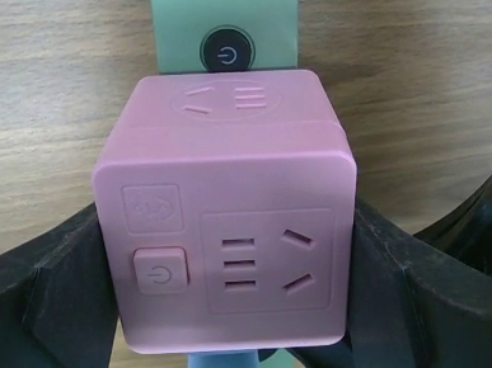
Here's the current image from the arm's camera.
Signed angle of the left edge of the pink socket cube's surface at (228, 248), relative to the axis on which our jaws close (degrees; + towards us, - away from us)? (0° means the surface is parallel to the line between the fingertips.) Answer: 2
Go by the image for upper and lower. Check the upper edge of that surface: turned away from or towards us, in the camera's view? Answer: Towards.
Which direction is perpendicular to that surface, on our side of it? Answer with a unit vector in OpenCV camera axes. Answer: x=0.01, y=0.48, z=-0.88
